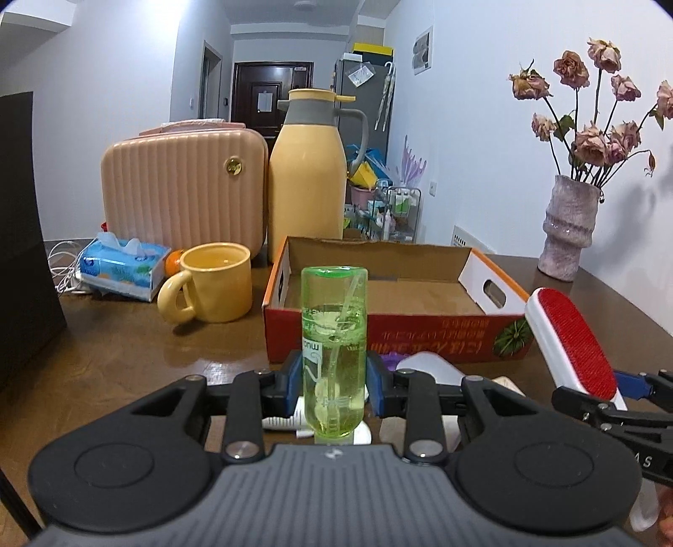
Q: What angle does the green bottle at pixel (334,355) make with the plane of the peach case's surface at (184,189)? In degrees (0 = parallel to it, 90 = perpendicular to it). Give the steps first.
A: Ends: lower (334,443); upper (334,266)
Axis, upper to lower (right, down, forward): (0.00, 1.00, 0.05)
Other normal: (0.15, 0.42, -0.90)
Result: 22°
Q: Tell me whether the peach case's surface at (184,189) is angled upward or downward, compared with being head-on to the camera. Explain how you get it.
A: Normal (right, down, forward): (0.15, 0.42, -0.90)
Result: down
